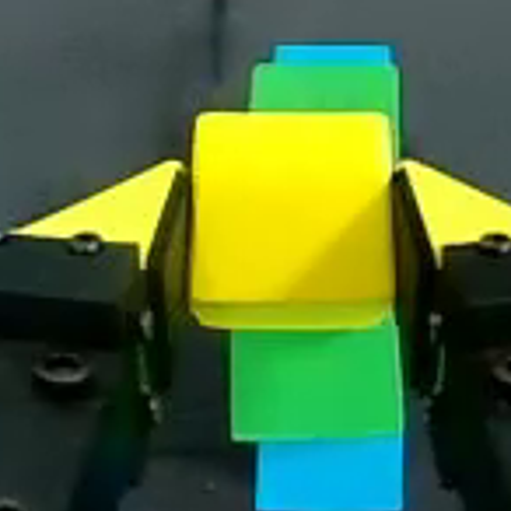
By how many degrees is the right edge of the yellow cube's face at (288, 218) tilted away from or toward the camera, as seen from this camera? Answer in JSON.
{"direction": "toward", "degrees": 3}

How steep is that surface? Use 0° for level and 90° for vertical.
5°

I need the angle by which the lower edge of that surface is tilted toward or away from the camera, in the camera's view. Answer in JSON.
{"direction": "toward", "degrees": 10}

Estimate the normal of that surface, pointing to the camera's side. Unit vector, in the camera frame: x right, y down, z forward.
x=-0.09, y=-0.12, z=-0.99

